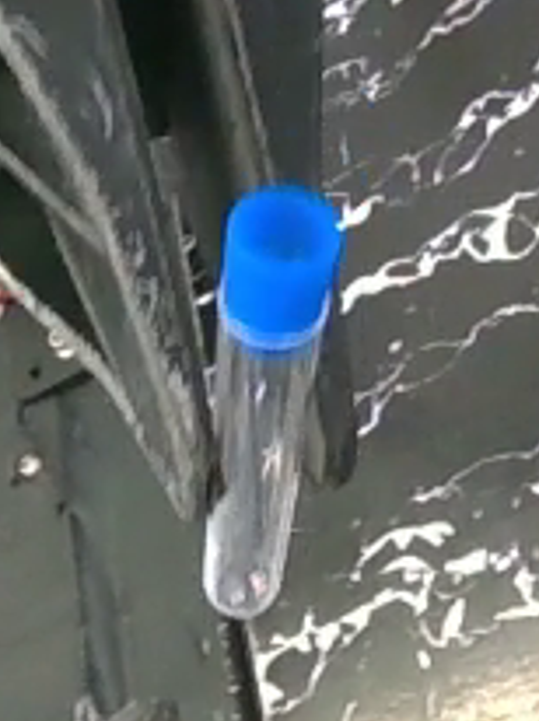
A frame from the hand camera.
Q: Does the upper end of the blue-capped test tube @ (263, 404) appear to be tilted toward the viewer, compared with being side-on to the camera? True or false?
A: True
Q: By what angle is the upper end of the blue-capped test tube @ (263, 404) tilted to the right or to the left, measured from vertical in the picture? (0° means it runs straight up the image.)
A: Right by 6°
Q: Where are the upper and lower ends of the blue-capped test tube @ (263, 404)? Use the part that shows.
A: (286, 185) and (242, 618)
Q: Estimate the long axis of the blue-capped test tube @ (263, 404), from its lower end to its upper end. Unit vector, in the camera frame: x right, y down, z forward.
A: [0.08, -0.69, -0.72]
